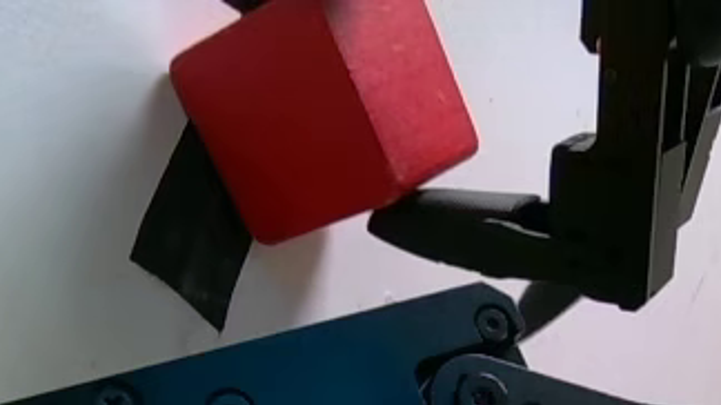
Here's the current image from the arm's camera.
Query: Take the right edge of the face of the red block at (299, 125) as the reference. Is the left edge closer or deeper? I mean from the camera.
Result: Deeper.
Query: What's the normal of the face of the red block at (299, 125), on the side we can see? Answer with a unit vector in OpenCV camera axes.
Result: [-0.48, 0.36, -0.80]
